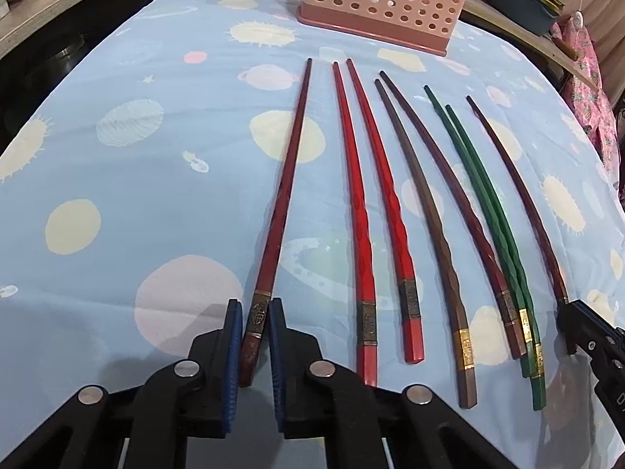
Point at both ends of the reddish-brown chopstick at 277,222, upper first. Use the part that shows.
310,58 and 241,386

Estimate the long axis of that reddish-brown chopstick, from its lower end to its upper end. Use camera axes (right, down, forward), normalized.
[0.12, -0.85, 0.51]

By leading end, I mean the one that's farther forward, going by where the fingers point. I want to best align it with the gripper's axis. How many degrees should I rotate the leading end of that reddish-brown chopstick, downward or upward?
Turn it 44° down.

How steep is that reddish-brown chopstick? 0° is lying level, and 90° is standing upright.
0°.

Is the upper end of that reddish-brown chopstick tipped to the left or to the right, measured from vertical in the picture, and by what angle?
12° right.

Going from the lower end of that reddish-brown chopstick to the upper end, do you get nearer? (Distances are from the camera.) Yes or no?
No.

